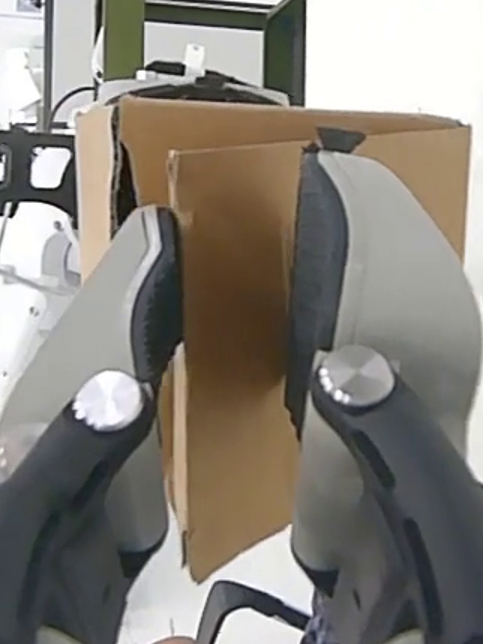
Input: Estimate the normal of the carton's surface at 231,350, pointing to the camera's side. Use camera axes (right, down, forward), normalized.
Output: (0.48, 0.28, -0.83)
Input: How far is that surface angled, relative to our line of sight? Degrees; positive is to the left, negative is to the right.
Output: -30
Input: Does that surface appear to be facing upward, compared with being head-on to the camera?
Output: No.
